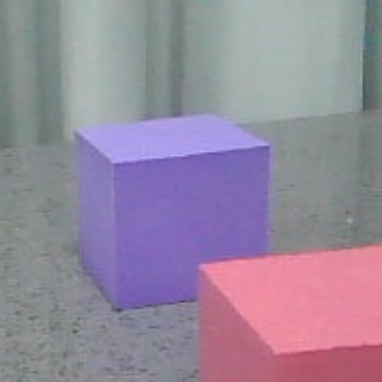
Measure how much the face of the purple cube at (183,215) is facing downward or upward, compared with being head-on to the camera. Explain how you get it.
Normal (right, down, forward): x=0.33, y=0.28, z=-0.90
Result: 19 degrees downward

